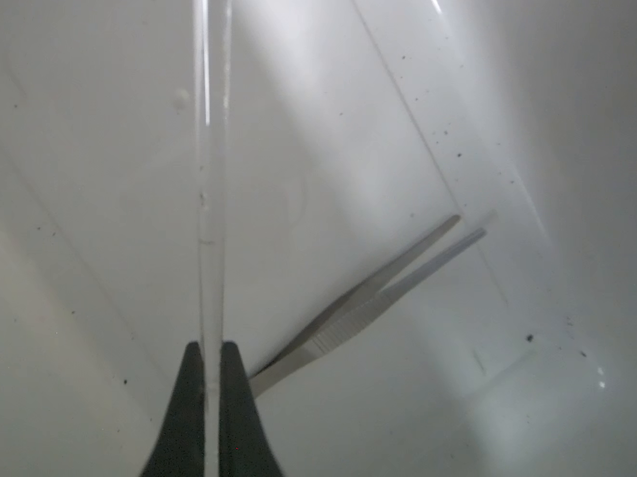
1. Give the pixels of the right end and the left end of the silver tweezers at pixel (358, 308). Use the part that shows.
(475, 221) and (250, 388)
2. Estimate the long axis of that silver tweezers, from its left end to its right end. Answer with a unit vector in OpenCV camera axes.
x=0.78, y=-0.63, z=-0.08
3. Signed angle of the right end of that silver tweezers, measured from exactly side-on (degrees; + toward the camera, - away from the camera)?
7
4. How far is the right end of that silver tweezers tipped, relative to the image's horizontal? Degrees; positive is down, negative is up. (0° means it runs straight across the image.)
-37
